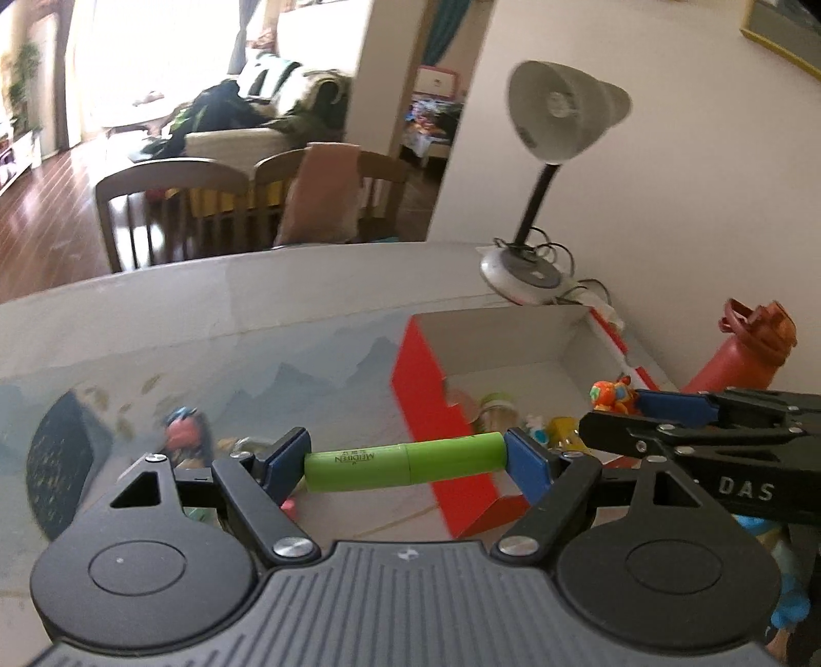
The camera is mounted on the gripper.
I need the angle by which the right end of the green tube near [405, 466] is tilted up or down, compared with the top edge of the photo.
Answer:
up by 7 degrees
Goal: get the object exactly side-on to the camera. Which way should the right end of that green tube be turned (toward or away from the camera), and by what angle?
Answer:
turn it toward the camera by 6 degrees
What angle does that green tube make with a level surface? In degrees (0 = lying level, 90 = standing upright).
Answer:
11 degrees
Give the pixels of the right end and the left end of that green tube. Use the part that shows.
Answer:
[506, 450] and [304, 476]
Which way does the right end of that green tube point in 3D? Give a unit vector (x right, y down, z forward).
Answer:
(0.99, -0.09, 0.14)
